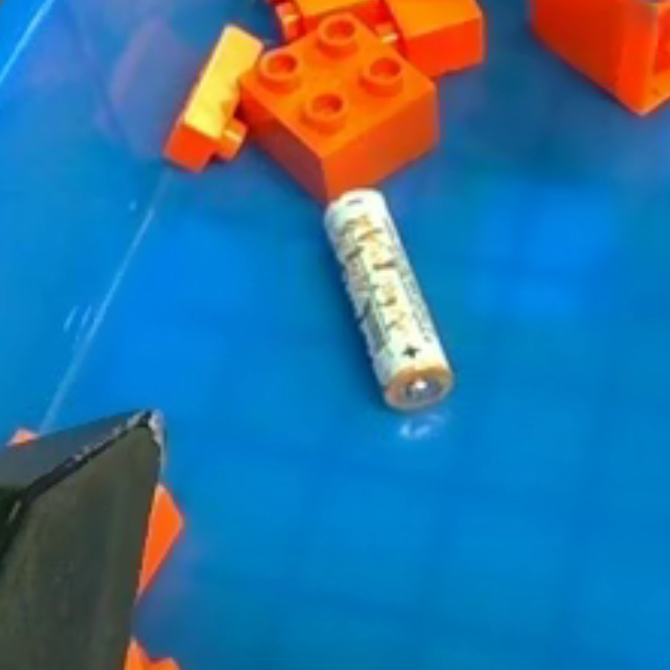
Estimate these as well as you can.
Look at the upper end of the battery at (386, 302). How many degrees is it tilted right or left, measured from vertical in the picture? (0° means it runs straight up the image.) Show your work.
Ends: upper (345, 193); lower (426, 409)
Result: 21° left
